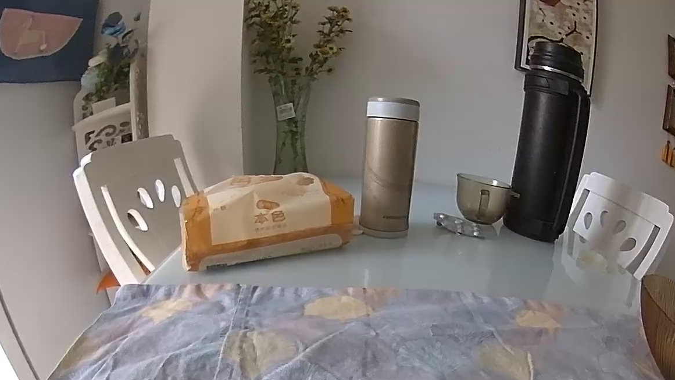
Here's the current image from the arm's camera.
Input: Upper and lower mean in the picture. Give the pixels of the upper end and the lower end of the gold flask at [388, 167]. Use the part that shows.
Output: [392, 97] and [383, 237]
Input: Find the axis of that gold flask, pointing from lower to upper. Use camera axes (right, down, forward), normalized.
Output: [0.01, -0.98, -0.17]
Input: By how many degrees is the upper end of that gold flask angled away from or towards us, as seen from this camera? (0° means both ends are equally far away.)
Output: towards by 6 degrees
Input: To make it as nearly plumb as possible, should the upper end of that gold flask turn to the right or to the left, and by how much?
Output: turn it right by 2 degrees
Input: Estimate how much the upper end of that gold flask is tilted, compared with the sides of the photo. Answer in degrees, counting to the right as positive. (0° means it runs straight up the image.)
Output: 4
